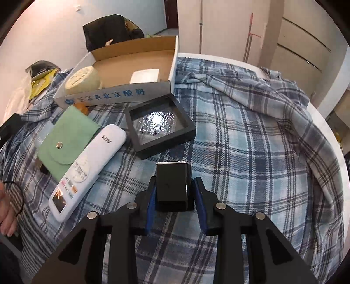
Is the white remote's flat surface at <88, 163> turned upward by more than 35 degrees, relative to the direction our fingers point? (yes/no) yes
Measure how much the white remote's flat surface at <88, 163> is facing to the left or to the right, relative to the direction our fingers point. to the left by 1 degree
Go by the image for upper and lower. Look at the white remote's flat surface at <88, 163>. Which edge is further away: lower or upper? the upper edge
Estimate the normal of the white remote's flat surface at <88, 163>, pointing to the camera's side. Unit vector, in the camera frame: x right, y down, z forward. (0.00, -0.51, -0.86)
